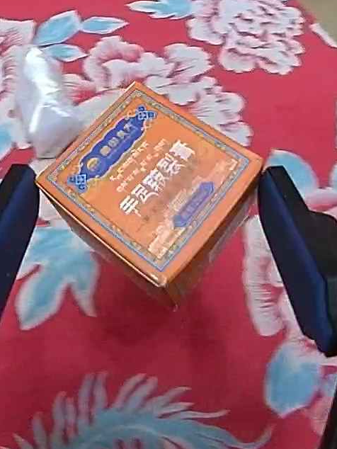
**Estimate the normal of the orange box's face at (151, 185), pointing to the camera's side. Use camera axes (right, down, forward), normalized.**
(-0.03, -0.31, -0.95)

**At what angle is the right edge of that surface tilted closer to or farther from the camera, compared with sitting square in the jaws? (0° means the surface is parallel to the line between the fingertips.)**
Closer by 4°.

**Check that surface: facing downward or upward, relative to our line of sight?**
Up.

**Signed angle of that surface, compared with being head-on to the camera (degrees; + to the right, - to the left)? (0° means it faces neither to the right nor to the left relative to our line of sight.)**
-4

